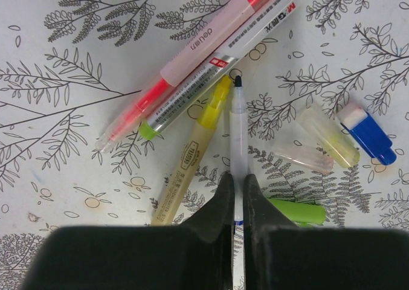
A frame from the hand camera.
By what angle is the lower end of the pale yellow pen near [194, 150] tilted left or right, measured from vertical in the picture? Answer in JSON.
{"direction": "left", "degrees": 26}
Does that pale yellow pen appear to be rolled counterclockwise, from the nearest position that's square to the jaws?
Nope.
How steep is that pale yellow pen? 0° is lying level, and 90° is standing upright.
0°.
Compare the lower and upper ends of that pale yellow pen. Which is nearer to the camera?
Upper.
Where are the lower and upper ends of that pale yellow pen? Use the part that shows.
[157, 228] and [229, 77]
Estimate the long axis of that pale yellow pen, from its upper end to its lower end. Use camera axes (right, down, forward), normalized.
(-0.40, 0.81, 0.43)
